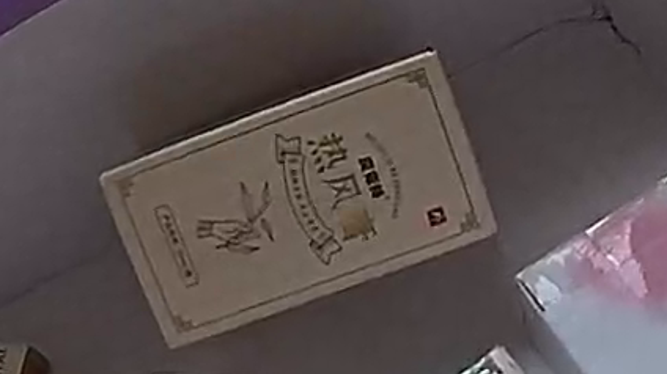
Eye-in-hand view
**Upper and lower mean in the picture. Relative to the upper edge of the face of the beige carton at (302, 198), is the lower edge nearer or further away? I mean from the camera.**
Further away

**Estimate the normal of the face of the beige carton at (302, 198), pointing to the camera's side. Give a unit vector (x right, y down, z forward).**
x=-0.06, y=0.17, z=-0.98

